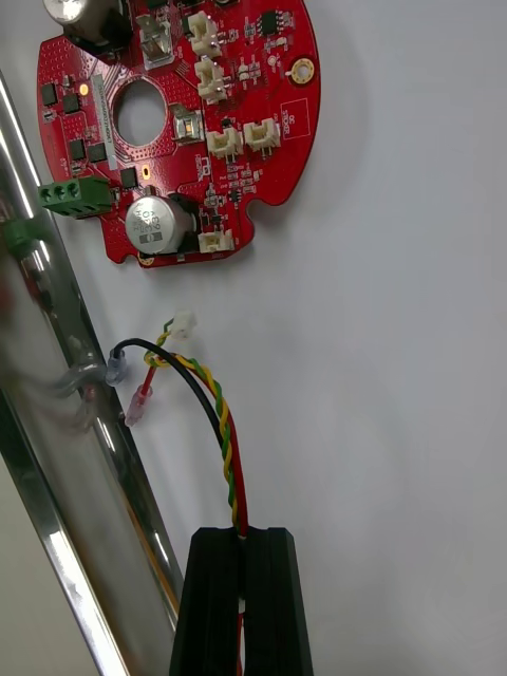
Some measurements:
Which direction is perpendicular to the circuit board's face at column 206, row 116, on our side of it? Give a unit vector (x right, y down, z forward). [-0.28, 0.23, -0.93]
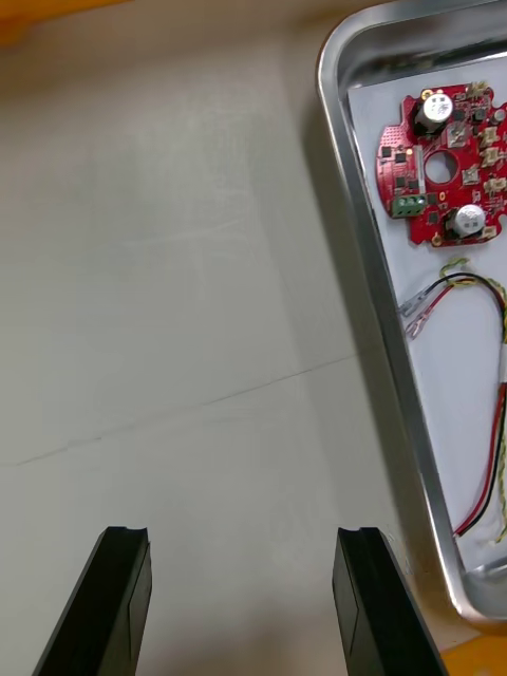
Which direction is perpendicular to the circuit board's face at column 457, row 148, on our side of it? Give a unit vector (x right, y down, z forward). [0.01, 0.06, -1.00]
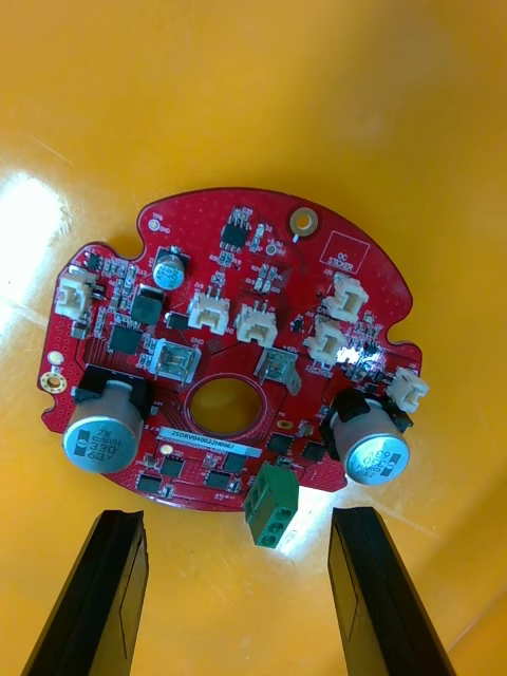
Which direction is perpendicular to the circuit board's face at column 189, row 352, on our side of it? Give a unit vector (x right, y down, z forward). [0.10, 0.44, -0.89]
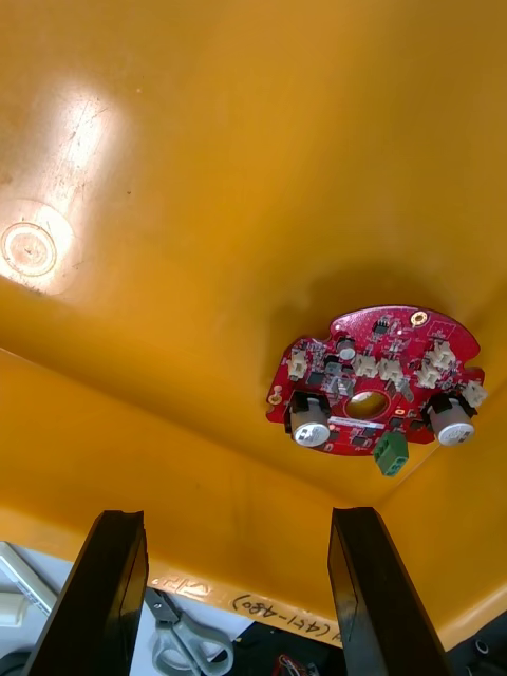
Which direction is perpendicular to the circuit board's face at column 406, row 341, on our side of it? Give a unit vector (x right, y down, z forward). [0.01, 0.60, -0.80]
